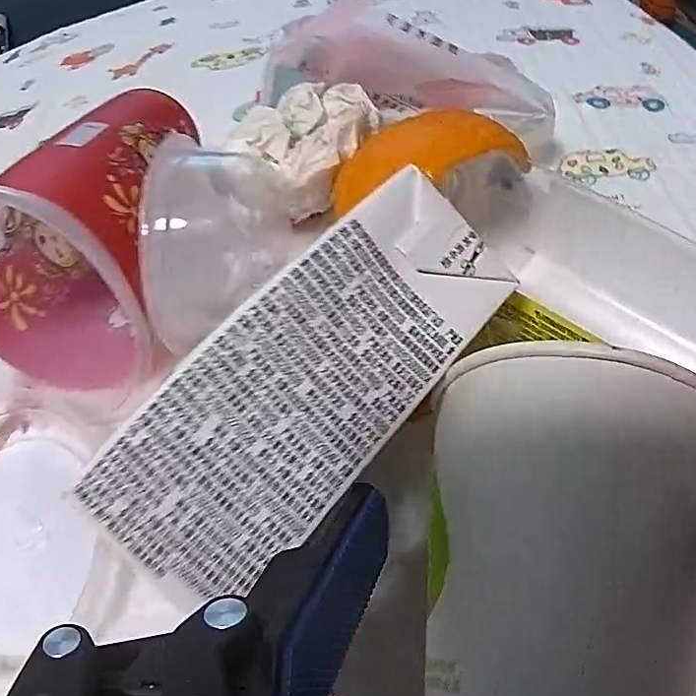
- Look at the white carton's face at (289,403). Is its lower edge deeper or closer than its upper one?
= closer
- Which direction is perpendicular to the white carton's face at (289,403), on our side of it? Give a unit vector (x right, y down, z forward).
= [0.32, -0.22, -0.92]
